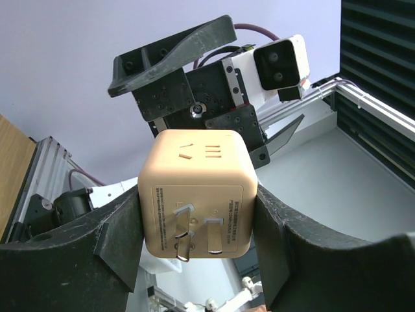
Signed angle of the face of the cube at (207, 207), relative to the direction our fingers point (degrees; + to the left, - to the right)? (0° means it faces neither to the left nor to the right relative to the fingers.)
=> -3
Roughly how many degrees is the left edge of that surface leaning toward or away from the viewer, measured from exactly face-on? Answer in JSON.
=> {"direction": "toward", "degrees": 2}
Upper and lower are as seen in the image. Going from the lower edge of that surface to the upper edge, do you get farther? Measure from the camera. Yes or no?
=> No
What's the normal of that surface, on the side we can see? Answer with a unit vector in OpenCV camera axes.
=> (0.03, 0.37, -0.93)
